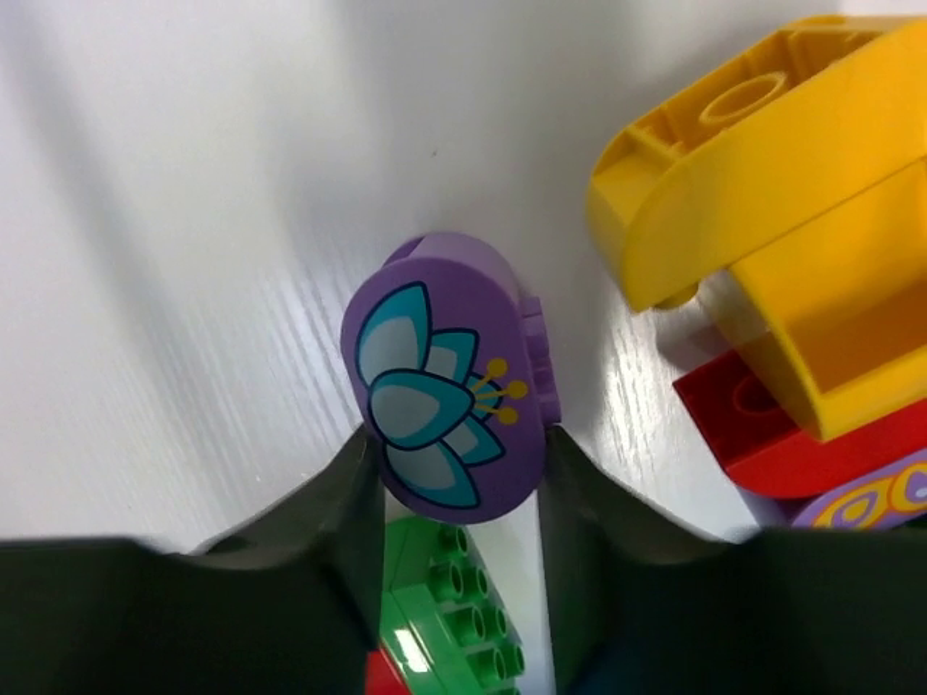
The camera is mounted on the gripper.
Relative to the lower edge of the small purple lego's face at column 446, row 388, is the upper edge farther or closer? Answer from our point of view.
Closer

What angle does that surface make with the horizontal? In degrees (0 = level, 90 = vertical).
2°

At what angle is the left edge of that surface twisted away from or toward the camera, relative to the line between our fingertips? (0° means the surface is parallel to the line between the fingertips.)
Away by 7°

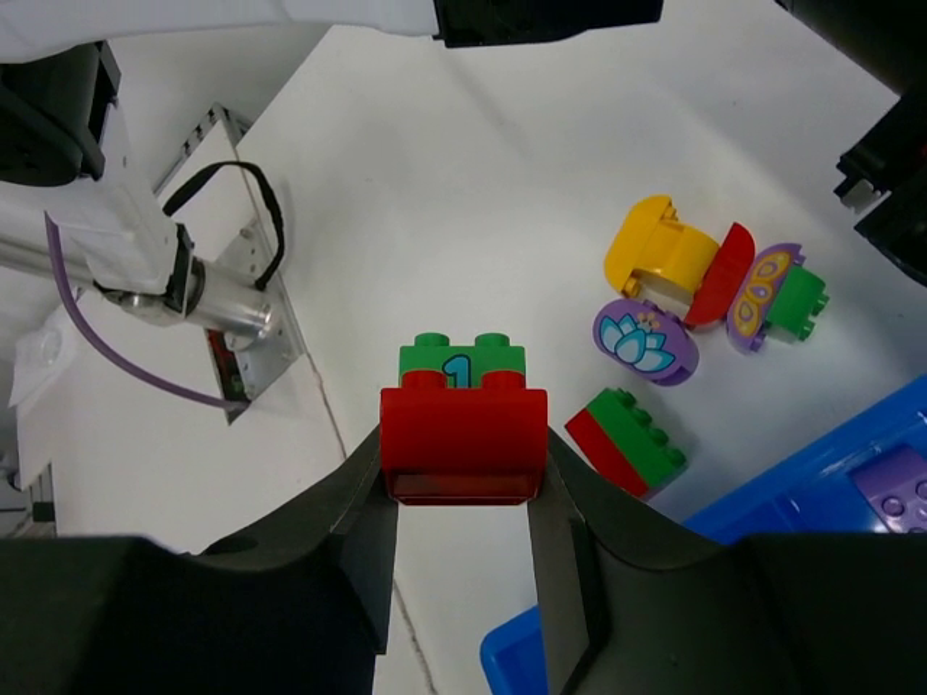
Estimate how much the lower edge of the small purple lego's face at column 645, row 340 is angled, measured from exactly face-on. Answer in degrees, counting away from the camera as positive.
-13

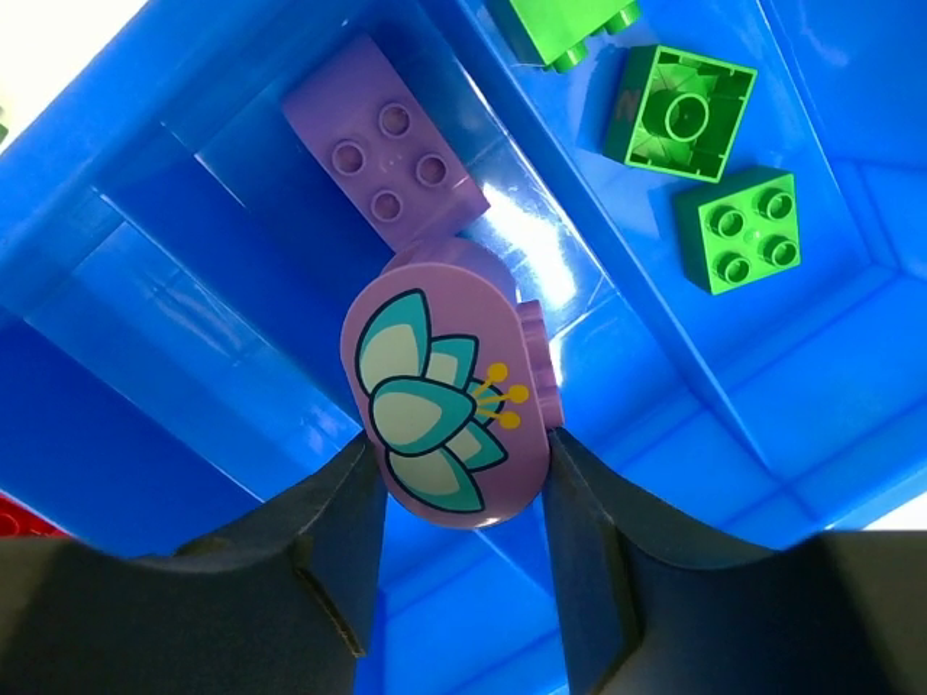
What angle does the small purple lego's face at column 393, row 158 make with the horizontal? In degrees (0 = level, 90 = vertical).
3°

